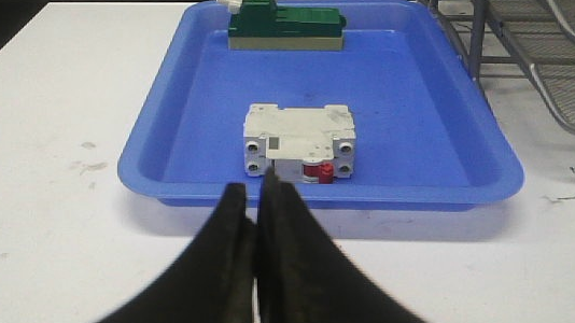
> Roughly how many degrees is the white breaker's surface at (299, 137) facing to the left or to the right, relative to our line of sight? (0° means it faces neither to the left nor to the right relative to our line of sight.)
3 degrees to the right
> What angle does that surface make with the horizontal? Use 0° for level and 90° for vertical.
1 degree
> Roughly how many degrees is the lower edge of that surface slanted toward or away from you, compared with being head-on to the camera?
53 degrees toward me
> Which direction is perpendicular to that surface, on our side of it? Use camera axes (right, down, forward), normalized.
[0.02, -0.77, -0.64]
